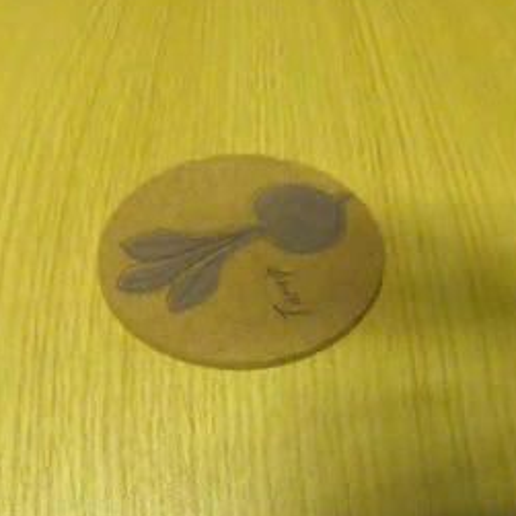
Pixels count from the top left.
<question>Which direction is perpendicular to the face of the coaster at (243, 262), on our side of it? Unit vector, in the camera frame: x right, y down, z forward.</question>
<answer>x=0.03, y=-0.58, z=-0.81</answer>
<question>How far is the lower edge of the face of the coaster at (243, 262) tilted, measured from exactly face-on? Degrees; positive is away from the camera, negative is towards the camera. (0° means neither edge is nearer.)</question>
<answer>-35</answer>
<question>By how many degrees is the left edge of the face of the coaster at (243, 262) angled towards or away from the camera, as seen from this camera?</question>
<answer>towards by 1°</answer>
